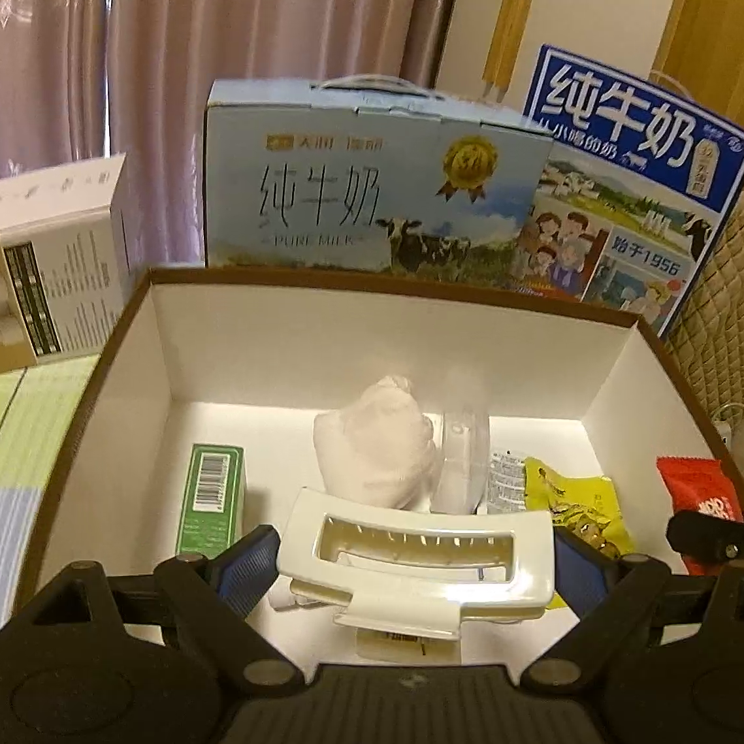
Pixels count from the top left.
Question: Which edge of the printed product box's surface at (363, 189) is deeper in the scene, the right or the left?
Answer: Right

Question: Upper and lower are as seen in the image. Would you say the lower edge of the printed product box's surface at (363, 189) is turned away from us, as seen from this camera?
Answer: Yes

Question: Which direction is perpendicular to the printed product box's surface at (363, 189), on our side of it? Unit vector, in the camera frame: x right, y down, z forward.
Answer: [0.27, 0.67, -0.69]

